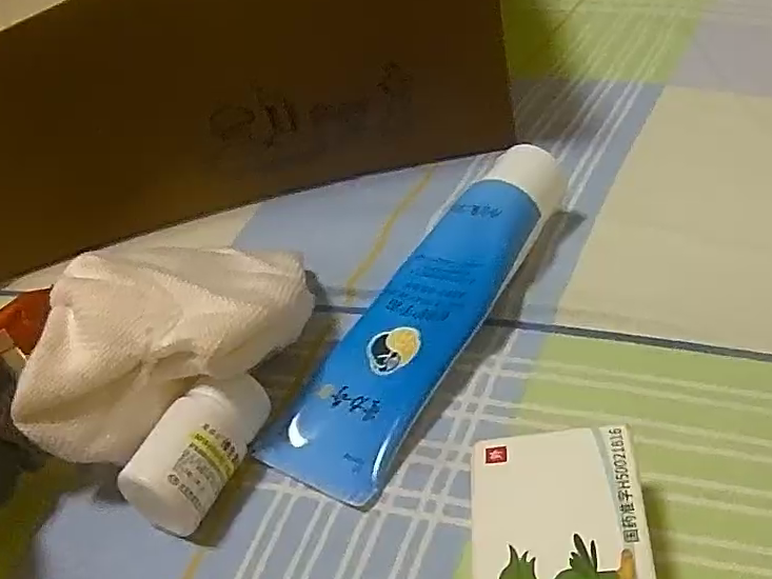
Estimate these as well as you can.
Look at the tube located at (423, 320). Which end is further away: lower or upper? The upper end
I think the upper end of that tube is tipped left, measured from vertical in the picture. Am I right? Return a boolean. False
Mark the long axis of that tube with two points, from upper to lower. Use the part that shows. (550, 155) and (306, 492)
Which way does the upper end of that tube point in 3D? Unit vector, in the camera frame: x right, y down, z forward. [0.56, -0.75, 0.35]
